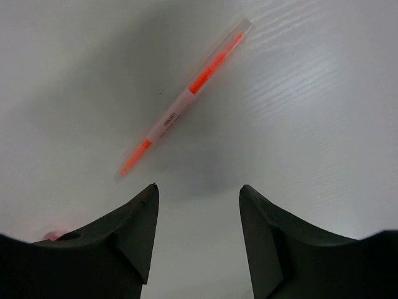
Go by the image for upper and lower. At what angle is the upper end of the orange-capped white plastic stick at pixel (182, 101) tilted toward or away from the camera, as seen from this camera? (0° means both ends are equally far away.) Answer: Toward by 22°.
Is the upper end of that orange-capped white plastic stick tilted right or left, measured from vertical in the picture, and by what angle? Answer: Right by 40°.
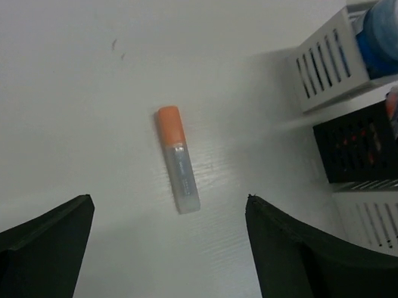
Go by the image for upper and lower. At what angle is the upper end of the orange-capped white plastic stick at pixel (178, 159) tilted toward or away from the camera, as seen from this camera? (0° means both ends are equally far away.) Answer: Toward by 2°.
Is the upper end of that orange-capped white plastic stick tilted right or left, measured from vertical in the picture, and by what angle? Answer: Left by 11°.
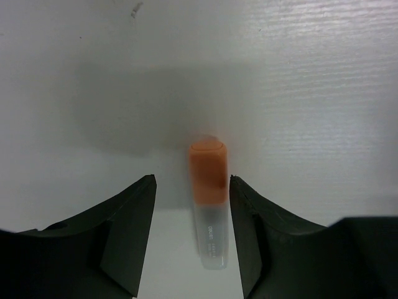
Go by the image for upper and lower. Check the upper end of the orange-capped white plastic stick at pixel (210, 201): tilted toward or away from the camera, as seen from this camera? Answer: Toward.
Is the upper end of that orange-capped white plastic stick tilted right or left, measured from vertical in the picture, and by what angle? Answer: Left by 2°.
